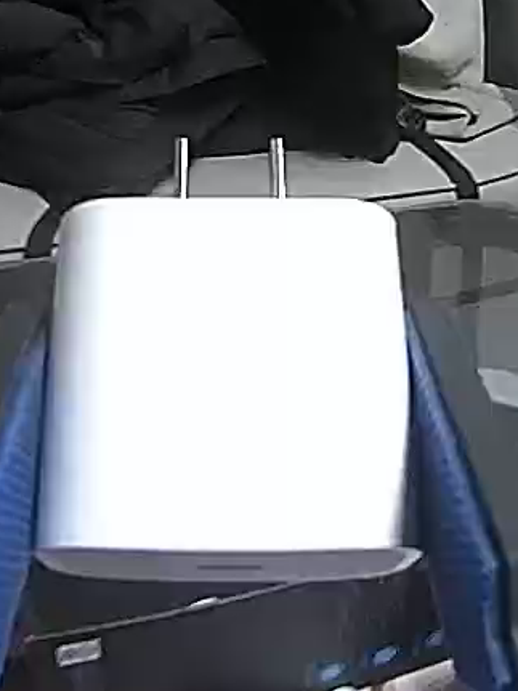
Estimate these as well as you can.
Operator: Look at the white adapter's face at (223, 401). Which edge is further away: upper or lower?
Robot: the upper edge
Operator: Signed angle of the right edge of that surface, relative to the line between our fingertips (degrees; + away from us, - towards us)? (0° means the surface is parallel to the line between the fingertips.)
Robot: -1
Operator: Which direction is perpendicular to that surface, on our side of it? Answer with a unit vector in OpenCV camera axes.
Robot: [0.02, -0.27, -0.96]
